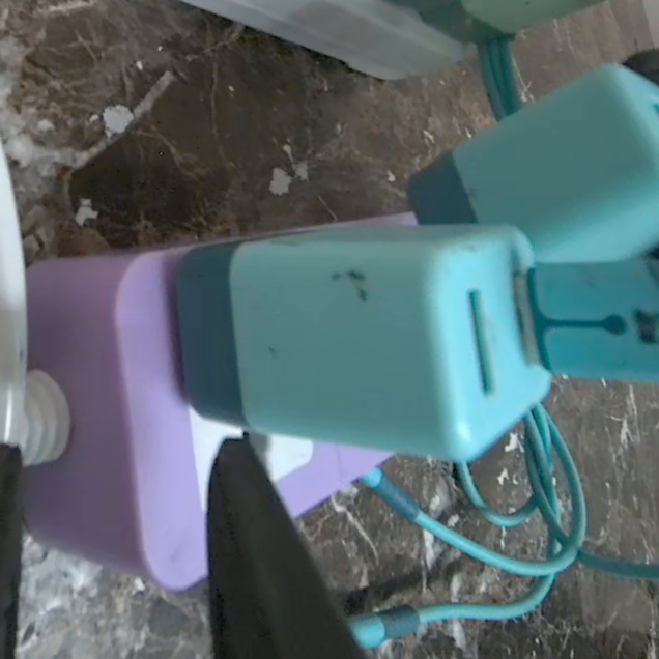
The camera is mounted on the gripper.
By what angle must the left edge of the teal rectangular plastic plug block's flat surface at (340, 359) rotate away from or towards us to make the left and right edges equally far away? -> Turn it towards us by 24°.
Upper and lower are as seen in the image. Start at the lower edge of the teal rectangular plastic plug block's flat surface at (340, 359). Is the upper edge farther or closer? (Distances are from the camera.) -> Closer.
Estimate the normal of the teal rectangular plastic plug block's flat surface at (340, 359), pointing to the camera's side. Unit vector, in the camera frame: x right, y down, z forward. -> (-0.40, 0.23, -0.89)
